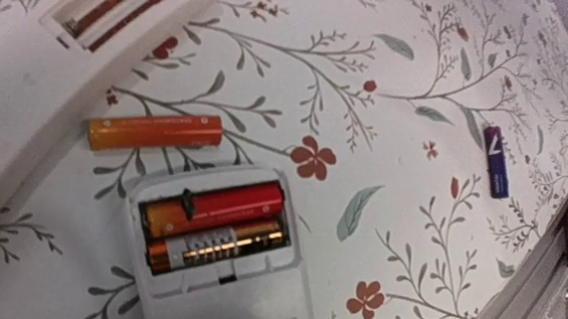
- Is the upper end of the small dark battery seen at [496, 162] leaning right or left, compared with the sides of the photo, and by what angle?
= Left by 8°
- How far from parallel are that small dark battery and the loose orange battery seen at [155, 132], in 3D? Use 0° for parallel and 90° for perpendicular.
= 88°
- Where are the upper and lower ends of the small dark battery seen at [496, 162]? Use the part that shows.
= [490, 125] and [500, 199]
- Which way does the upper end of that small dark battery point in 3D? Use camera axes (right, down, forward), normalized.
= x=-0.12, y=-0.98, z=0.15
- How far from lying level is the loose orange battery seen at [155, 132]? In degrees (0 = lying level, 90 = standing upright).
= 0°
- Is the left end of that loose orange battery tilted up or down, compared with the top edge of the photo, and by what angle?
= Down by 2°
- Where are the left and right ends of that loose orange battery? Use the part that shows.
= [88, 136] and [223, 131]
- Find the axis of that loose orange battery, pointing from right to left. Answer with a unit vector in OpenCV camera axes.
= x=-0.91, y=0.00, z=-0.42
